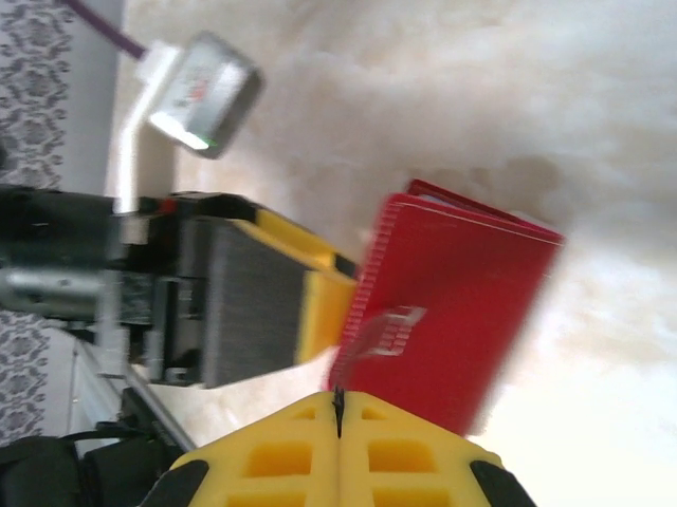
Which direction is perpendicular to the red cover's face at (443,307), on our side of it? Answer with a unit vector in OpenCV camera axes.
x=0.22, y=0.31, z=-0.92

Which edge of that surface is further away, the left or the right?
The right edge

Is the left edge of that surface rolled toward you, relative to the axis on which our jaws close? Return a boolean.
True

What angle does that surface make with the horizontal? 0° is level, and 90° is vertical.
59 degrees

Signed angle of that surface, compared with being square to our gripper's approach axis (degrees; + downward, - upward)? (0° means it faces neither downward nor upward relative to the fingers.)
-6

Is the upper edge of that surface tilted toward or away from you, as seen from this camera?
Toward me

